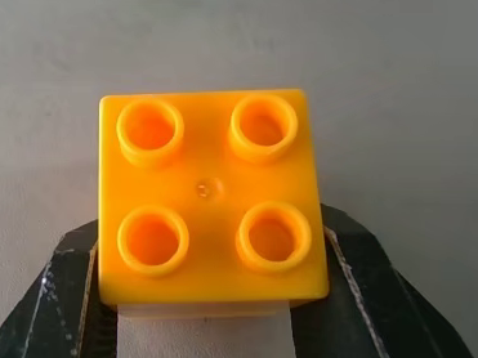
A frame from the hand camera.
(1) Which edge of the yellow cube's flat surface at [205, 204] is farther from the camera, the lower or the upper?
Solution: upper
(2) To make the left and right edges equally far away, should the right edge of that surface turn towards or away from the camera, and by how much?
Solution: turn it towards the camera by 3°
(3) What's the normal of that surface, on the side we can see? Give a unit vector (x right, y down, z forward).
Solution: (0.11, -0.34, -0.93)
